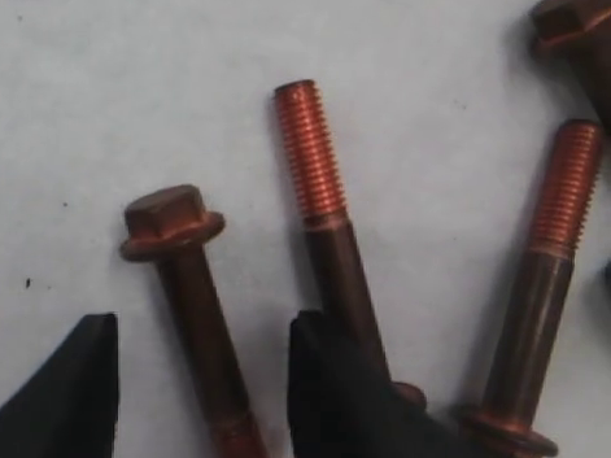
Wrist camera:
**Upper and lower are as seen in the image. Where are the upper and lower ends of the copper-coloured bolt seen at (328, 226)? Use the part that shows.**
(290, 83) and (370, 380)

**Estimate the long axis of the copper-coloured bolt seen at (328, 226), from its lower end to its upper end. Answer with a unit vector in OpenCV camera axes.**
x=-0.25, y=-0.96, z=-0.11

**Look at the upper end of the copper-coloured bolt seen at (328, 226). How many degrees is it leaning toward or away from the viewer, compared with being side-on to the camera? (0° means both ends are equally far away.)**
7 degrees toward.

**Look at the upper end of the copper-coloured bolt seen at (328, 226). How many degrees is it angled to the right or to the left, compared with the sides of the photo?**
15 degrees left.

